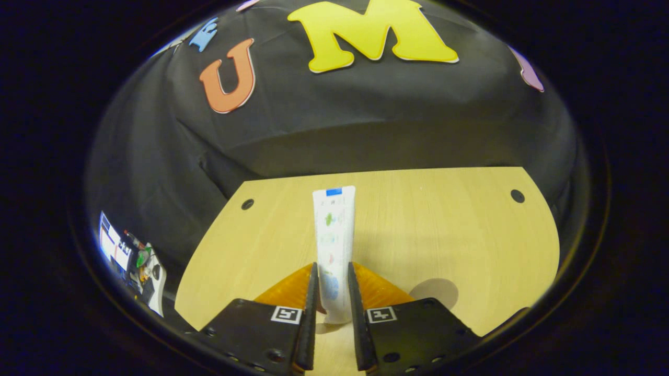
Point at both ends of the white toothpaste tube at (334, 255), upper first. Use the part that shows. (335, 185) and (334, 324)
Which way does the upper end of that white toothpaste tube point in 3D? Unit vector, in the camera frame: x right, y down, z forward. (0.01, -0.99, 0.11)
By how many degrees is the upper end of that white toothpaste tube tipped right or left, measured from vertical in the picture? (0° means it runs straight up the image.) 1° right
